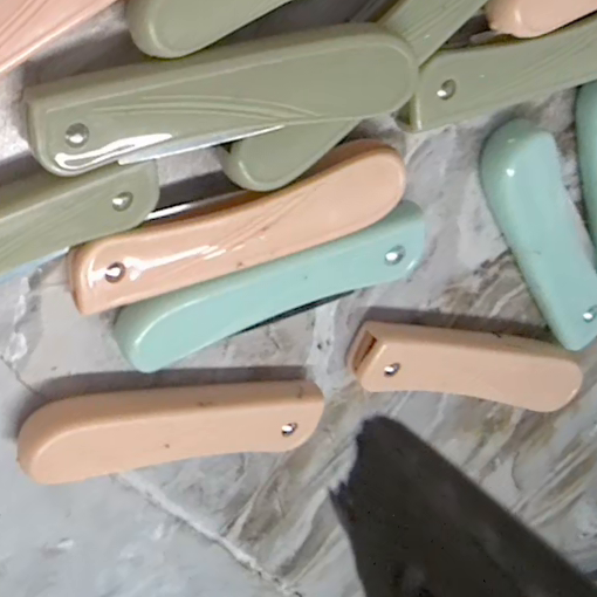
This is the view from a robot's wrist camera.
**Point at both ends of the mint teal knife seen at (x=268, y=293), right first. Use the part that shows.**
(x=432, y=233) and (x=118, y=348)

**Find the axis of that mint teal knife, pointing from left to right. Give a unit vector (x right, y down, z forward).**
[0.82, -0.34, 0.47]

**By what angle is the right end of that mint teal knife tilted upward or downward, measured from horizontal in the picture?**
up by 20°

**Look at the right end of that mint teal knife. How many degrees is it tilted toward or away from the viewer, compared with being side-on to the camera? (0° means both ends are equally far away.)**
away by 27°

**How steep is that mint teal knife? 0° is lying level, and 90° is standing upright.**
0°

